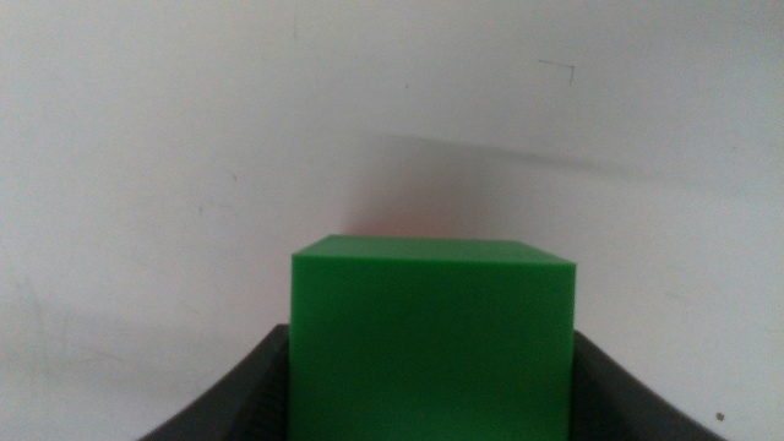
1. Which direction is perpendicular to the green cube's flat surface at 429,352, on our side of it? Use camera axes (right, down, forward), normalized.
x=0.04, y=-0.09, z=-1.00
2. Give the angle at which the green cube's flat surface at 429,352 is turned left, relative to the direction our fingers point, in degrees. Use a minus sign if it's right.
-2
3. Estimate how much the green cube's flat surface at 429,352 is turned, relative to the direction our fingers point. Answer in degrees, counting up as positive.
26
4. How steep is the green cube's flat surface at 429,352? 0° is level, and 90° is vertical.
10 deg
